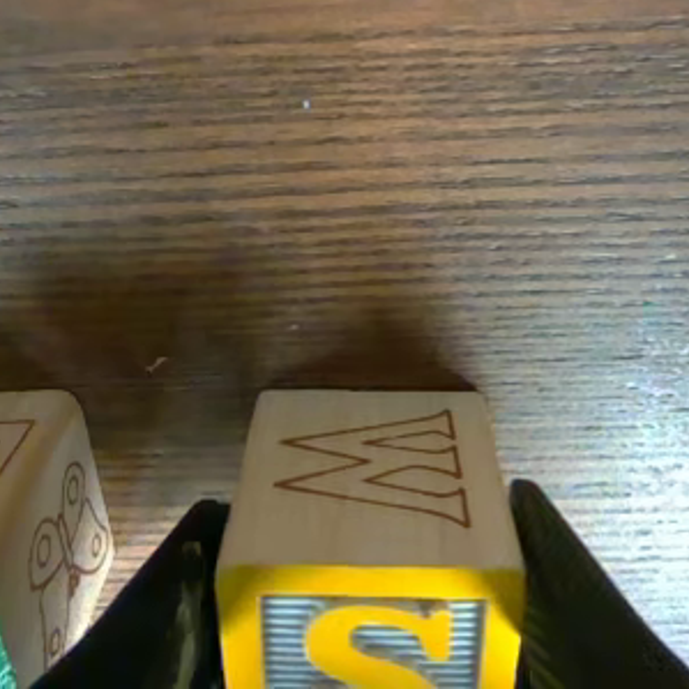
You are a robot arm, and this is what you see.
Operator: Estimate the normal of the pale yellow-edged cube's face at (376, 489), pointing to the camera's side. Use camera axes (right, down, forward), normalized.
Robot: [-0.01, -0.85, -0.52]
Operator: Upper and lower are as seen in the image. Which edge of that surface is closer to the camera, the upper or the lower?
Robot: lower
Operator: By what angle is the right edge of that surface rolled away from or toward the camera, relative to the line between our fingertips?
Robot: 1° toward
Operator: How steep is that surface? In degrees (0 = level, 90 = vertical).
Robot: 87°
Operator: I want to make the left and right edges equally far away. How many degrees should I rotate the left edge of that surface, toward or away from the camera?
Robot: turn it 1° away from the camera
